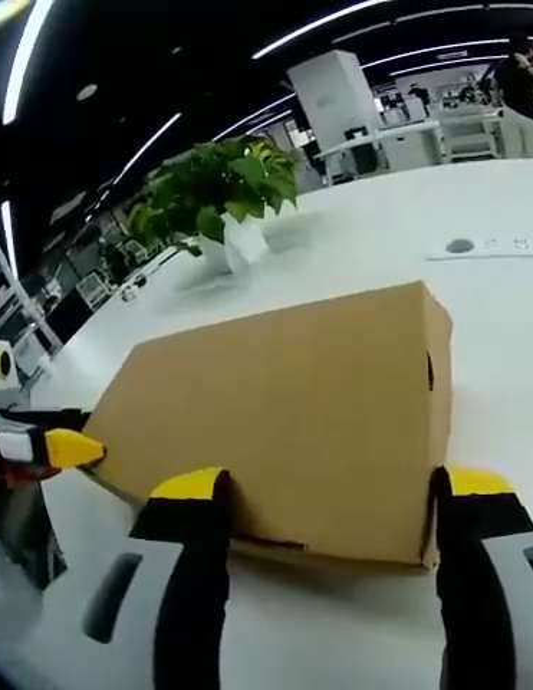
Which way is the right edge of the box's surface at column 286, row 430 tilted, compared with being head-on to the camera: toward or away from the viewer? Toward
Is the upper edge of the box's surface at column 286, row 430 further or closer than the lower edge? Further
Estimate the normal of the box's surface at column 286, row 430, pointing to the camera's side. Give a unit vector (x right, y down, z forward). x=-0.49, y=-0.67, z=-0.55
